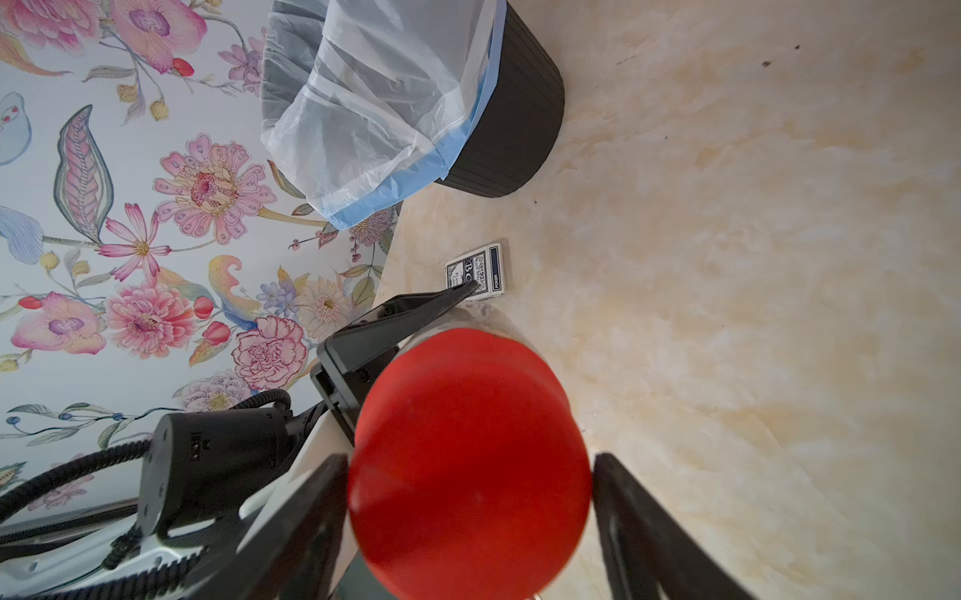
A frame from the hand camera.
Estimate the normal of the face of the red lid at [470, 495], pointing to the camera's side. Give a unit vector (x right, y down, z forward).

x=0.07, y=0.05, z=-1.00

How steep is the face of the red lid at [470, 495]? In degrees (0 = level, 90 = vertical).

49°

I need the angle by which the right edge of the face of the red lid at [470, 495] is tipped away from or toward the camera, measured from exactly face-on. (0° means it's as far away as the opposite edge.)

2° away

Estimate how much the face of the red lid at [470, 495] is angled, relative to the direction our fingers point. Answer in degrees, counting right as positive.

2

